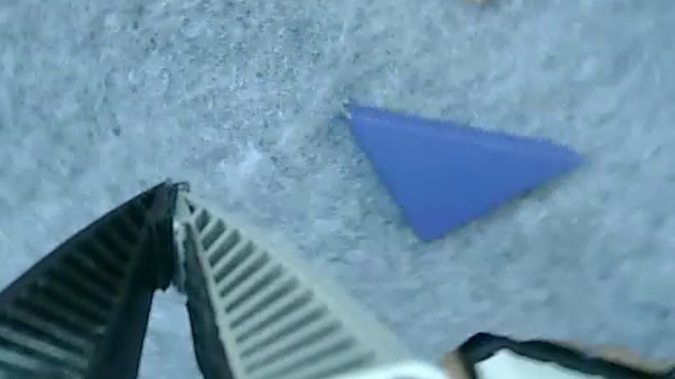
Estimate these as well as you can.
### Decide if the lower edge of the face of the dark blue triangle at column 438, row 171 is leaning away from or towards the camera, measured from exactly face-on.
Away.

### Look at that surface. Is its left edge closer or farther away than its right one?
Closer.

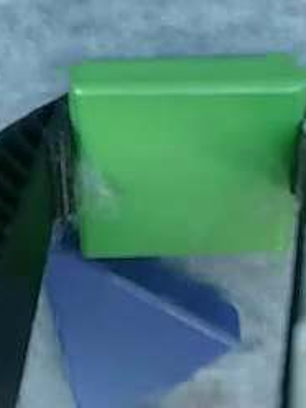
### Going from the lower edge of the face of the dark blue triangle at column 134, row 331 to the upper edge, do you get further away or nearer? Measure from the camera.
Nearer.

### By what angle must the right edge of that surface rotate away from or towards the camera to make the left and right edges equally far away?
0°.

